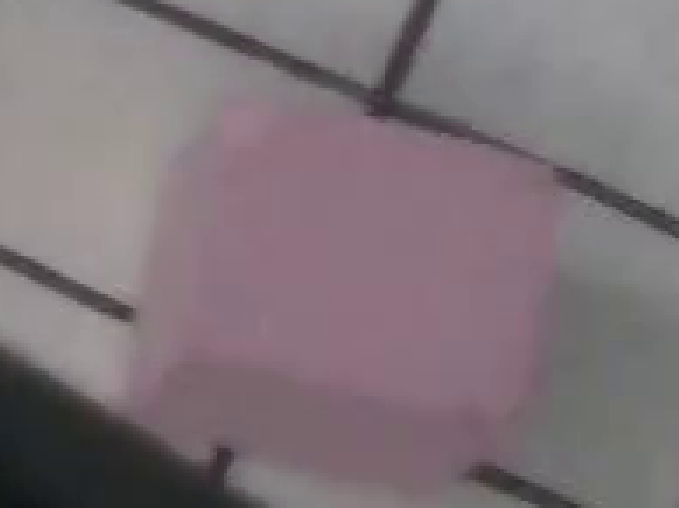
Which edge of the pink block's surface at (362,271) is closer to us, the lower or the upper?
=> Lower.
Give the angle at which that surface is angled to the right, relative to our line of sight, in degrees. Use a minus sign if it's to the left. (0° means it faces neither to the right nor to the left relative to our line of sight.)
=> 13
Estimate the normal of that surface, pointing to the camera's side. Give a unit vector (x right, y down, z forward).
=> (0.21, -0.26, -0.94)
